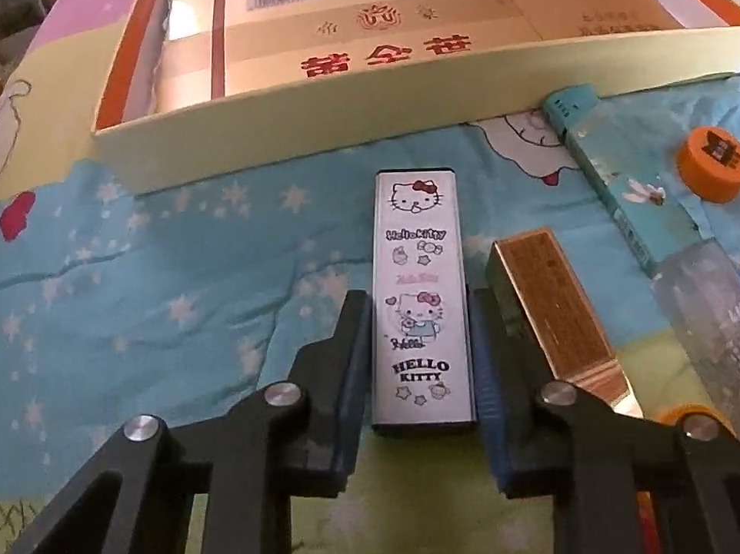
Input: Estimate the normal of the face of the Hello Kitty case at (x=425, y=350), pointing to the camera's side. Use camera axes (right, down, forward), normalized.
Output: [-0.07, -0.38, -0.92]
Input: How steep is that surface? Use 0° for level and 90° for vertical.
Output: 5 deg
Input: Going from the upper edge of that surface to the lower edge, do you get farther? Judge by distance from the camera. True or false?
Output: false
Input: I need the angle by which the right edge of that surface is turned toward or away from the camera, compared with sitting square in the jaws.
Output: 1 deg away
